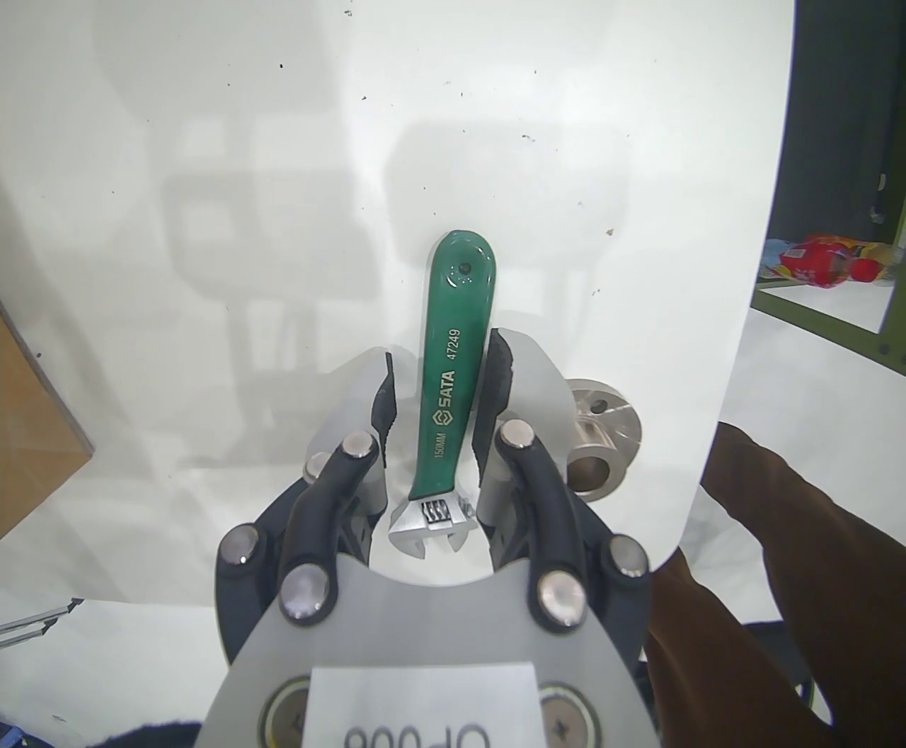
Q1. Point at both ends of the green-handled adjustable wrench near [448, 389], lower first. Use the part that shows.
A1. [426, 558] and [467, 231]

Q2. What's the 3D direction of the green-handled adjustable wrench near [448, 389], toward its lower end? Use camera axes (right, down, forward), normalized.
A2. (-0.11, 0.88, 0.46)

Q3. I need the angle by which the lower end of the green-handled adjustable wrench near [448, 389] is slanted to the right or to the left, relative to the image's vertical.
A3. 7° left

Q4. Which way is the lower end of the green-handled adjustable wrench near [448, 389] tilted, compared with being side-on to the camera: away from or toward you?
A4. Away

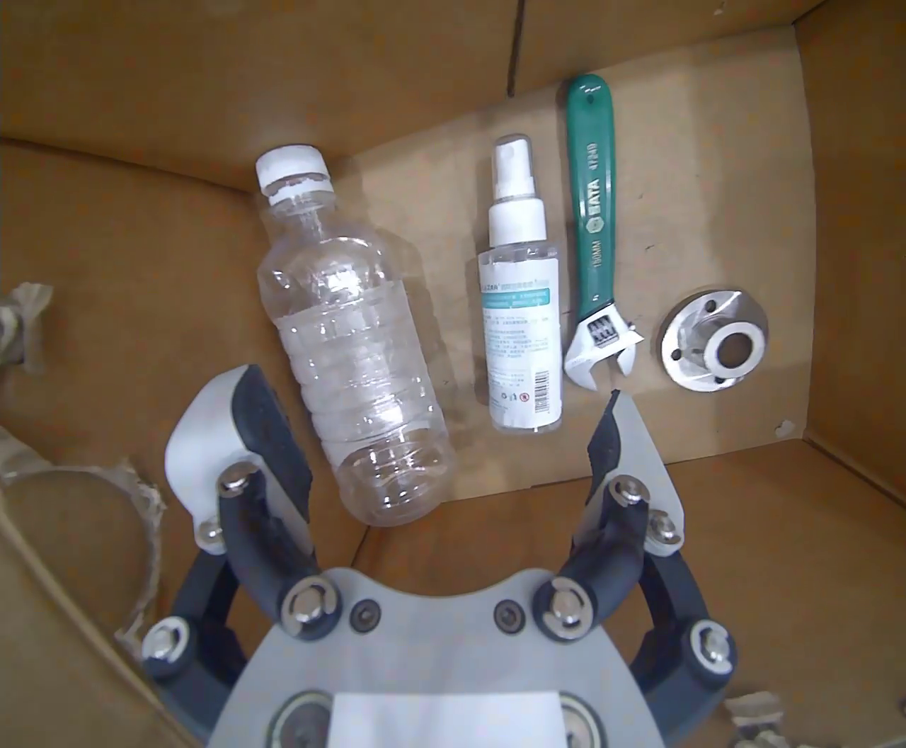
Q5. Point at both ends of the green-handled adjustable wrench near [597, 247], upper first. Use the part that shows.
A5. [584, 75] and [603, 389]

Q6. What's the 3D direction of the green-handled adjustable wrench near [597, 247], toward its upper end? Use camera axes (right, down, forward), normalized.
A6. (-0.17, -0.94, -0.30)

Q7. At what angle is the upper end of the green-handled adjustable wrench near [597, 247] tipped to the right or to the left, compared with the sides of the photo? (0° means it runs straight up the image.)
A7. 3° left

